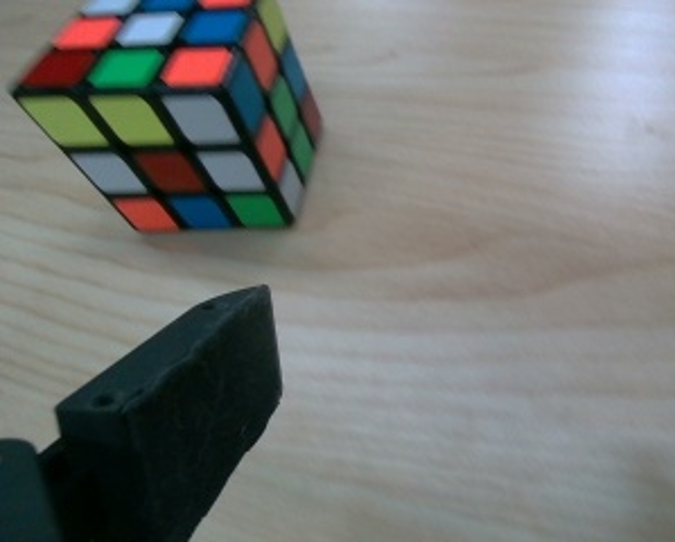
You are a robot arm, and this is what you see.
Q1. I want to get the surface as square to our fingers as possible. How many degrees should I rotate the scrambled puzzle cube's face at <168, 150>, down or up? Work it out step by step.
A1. Normal (right, down, forward): x=-0.12, y=0.84, z=-0.52
Fingers: x=0.26, y=-0.31, z=0.92
Result: turn it 40 degrees up

